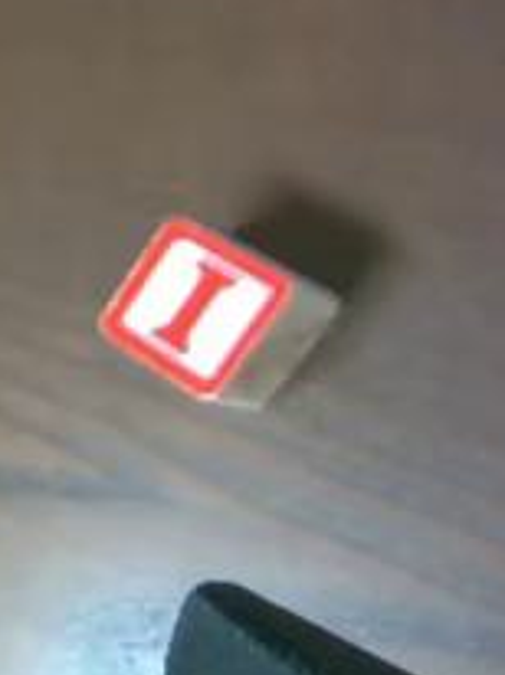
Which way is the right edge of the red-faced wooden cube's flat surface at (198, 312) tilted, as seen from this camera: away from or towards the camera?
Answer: towards
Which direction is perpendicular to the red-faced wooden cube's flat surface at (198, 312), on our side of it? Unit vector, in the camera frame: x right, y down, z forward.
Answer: [-0.31, -0.09, -0.95]
